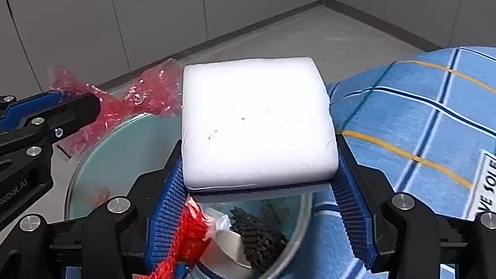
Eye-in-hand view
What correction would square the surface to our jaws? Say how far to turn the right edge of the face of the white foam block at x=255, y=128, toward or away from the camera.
0 degrees.

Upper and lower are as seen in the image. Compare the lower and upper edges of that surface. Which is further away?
The upper edge.

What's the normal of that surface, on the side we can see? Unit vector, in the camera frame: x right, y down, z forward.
(-0.02, -0.43, -0.90)

